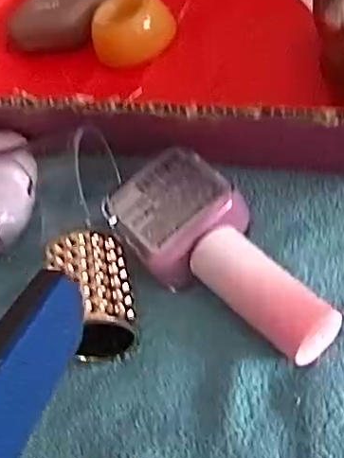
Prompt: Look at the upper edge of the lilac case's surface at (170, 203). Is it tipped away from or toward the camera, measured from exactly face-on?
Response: Away.

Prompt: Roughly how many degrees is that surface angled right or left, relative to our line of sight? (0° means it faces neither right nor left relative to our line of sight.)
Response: Left by 23 deg.

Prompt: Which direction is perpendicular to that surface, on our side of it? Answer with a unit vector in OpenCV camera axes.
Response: (-0.33, -0.50, -0.80)

